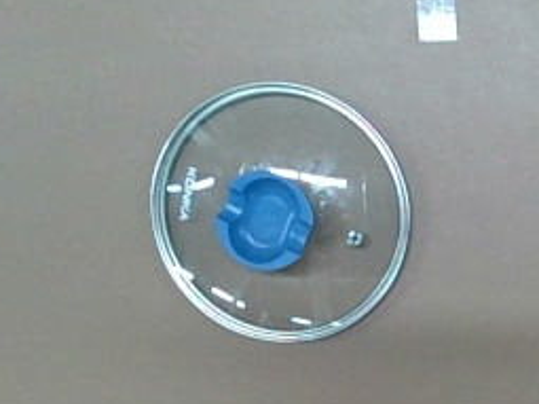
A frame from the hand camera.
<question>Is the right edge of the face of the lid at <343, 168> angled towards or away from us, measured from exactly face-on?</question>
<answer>towards us</answer>
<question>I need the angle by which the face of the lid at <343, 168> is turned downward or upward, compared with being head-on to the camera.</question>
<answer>2 deg downward</answer>
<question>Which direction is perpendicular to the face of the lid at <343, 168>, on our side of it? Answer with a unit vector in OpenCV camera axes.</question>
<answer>(-0.25, 0.07, -0.96)</answer>
